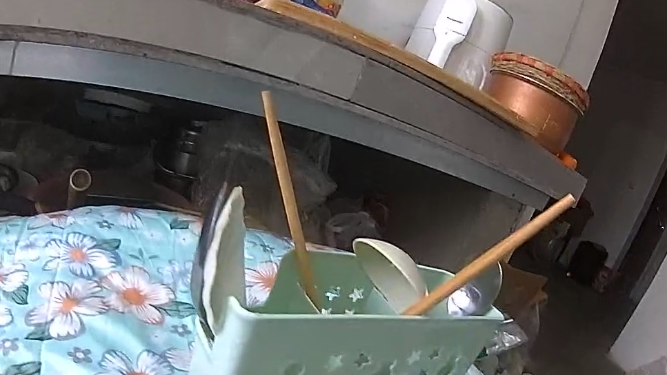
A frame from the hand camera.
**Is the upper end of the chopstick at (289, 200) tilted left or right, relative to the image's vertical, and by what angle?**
13 degrees left

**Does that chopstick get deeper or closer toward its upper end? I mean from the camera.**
closer

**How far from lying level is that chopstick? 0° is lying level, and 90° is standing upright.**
55 degrees

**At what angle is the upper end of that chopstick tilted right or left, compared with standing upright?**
35 degrees left

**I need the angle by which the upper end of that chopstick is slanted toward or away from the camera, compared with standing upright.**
6 degrees away from the camera

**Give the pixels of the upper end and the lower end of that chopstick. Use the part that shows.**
(265, 90) and (315, 310)

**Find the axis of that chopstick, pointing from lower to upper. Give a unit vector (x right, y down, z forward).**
x=-0.19, y=-0.97, z=-0.12

